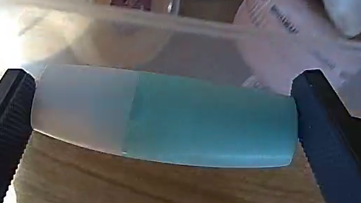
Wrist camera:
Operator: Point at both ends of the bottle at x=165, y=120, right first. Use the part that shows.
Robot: x=297, y=136 and x=34, y=94
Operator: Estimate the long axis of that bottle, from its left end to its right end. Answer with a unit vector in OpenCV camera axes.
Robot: (0.99, 0.15, -0.05)
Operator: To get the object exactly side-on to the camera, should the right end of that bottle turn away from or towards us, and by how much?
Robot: Turn it away from us by 5 degrees
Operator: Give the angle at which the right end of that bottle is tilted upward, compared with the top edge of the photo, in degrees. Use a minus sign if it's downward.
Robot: -9
